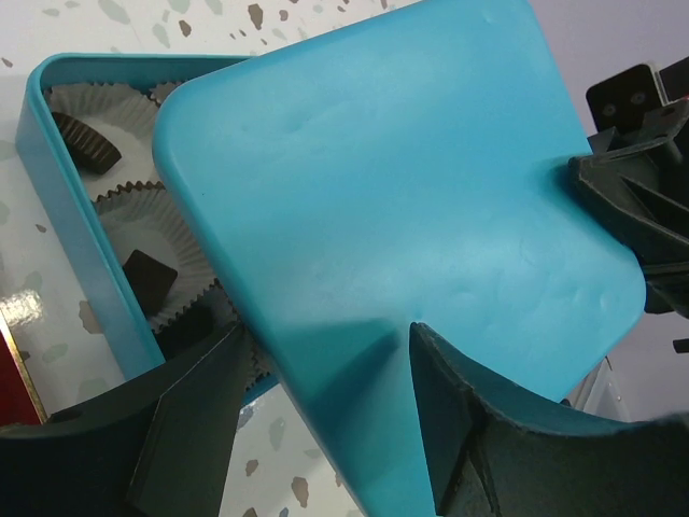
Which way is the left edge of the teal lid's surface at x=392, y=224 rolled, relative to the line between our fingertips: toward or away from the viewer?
Toward
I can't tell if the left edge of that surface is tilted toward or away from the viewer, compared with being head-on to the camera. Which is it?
Toward
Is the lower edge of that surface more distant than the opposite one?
No
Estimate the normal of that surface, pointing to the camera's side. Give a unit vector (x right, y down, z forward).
x=0.40, y=-0.08, z=-0.91
